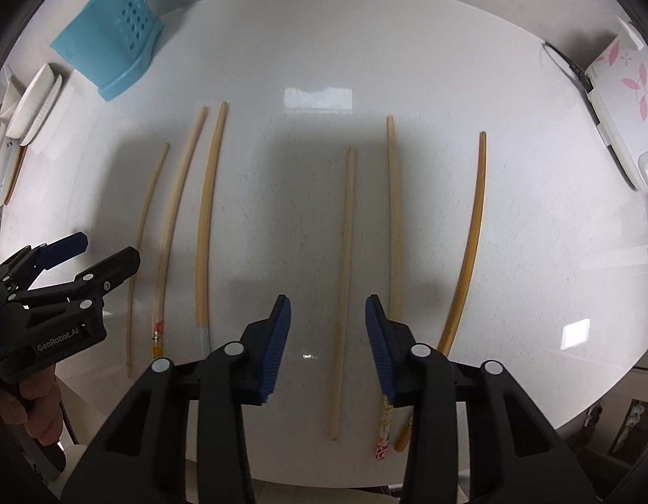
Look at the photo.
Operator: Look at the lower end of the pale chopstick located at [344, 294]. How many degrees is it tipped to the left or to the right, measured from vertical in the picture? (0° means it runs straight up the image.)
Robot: 4 degrees left
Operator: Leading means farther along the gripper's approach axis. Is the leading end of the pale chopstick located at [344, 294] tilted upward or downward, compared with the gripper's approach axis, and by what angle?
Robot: 67 degrees up
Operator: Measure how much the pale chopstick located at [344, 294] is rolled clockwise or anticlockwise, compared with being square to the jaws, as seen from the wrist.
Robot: 4 degrees clockwise
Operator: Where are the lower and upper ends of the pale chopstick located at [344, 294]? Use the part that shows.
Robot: [332, 439] and [351, 147]
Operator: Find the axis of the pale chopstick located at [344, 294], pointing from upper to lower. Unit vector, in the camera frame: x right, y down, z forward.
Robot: x=-0.07, y=0.99, z=-0.10
